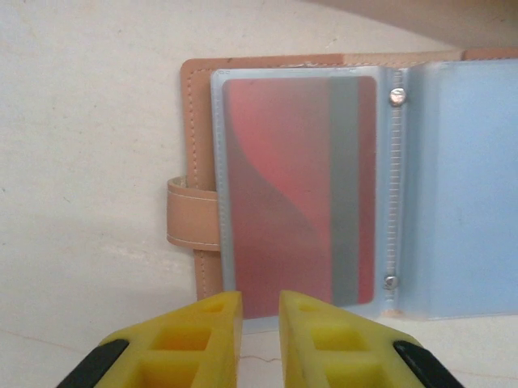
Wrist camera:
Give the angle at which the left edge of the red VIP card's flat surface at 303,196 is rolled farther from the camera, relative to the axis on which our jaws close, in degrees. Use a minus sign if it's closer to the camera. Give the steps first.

Normal (right, down, forward): [0.12, 0.16, -0.98]
Line between the fingertips: [1.00, 0.01, 0.00]
Result: -7

